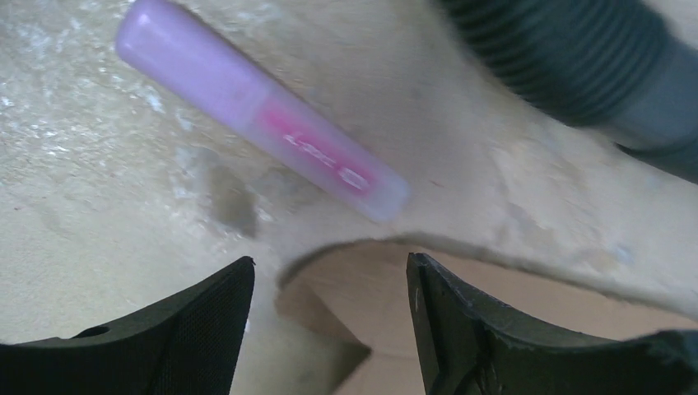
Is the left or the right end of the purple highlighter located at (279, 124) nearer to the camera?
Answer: Left.
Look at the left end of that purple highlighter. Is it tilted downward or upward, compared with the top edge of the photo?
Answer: Up.
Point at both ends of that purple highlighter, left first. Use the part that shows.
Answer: (127, 13) and (399, 211)
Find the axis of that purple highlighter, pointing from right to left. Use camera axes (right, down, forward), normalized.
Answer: [-0.74, -0.51, -0.43]
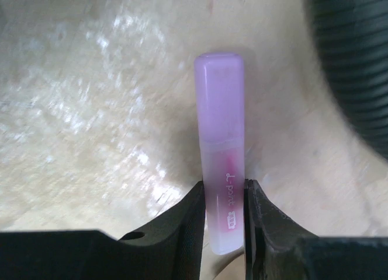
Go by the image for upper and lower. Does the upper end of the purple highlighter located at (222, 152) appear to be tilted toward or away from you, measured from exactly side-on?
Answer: Toward.
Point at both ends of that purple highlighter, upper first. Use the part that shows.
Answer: (220, 52) and (224, 254)
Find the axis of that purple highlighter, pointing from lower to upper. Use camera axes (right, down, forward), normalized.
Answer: [-0.06, -0.93, -0.35]
